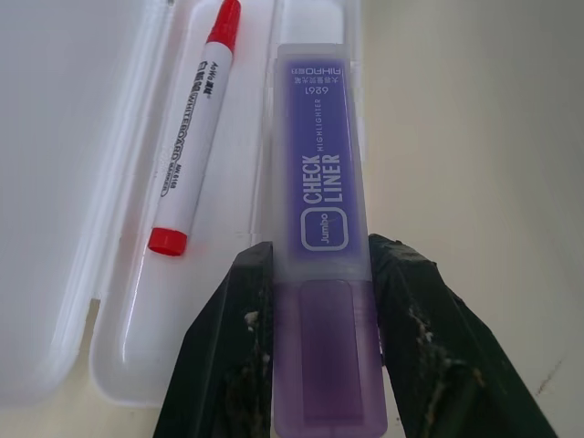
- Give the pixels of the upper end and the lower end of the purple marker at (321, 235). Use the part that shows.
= (309, 43) and (333, 437)
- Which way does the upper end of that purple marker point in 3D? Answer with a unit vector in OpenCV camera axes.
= [-0.03, -0.93, 0.38]
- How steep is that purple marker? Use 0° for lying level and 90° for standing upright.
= 3 deg
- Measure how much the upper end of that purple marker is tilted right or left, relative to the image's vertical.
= 4 deg left
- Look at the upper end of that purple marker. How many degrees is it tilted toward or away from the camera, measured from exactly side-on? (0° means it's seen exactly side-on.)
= 25 deg away from the camera
